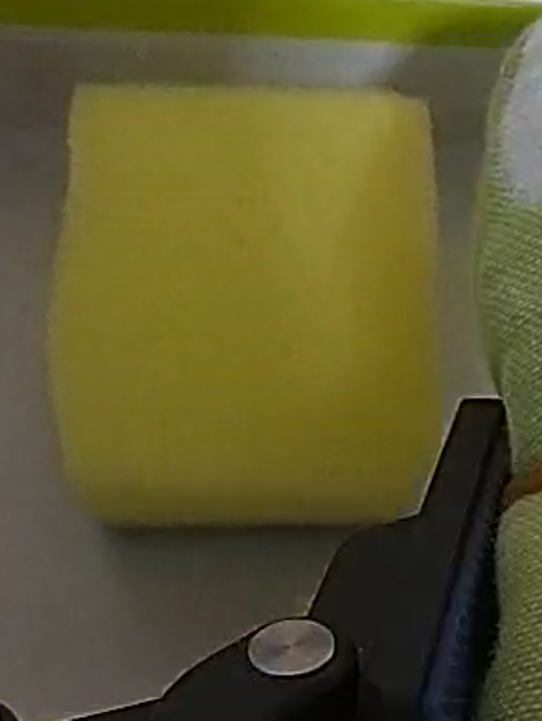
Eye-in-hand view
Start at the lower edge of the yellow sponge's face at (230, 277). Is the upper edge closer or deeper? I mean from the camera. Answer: Deeper.
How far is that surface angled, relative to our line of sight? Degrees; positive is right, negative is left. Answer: 2
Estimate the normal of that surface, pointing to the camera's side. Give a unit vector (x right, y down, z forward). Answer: x=0.05, y=-0.41, z=-0.91
